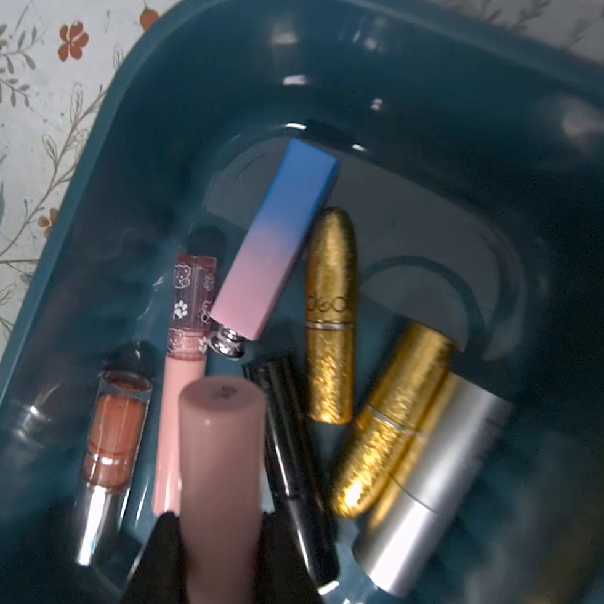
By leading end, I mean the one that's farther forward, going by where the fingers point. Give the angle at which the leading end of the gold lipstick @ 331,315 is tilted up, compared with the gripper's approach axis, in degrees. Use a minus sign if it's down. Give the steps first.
Ends: upper 332,208; lower 331,423
Axis, lower to upper (right, down, forward): x=0.00, y=-1.00, z=-0.06
Fingers: x=-0.15, y=-0.45, z=0.88
Result: 67
